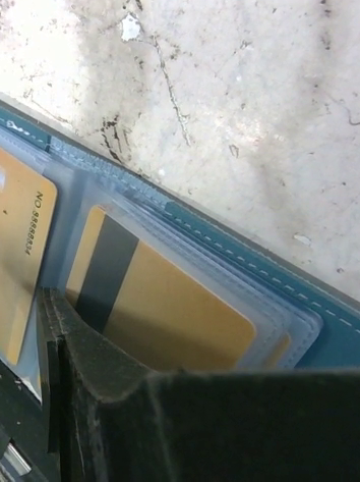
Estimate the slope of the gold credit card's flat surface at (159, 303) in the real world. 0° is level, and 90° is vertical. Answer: 4°
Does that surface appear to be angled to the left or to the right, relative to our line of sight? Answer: left
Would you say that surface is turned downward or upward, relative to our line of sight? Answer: down
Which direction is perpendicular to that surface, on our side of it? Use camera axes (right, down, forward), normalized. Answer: x=-0.47, y=0.24, z=-0.85
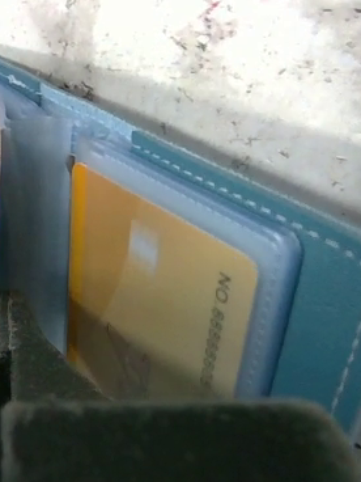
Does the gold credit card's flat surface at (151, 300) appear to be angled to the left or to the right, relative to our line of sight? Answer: left
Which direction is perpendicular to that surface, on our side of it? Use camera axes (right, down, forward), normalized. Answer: x=-0.69, y=0.14, z=-0.71
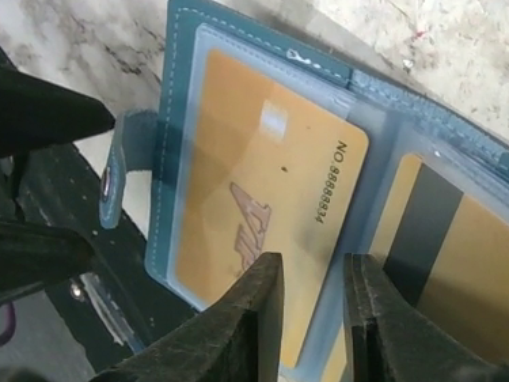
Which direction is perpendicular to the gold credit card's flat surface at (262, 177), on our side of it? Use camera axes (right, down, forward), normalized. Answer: x=-0.69, y=0.26, z=-0.67
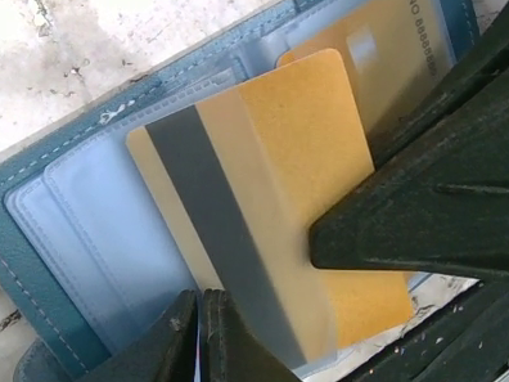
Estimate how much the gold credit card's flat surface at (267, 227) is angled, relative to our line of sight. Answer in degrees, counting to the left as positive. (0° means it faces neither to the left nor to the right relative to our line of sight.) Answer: -16
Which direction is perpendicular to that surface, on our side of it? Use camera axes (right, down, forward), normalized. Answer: x=0.23, y=0.26, z=-0.94
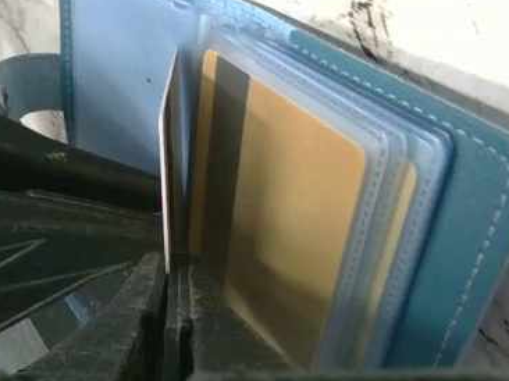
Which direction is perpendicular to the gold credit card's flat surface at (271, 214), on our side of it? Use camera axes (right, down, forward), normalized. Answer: x=-0.74, y=0.27, z=-0.61
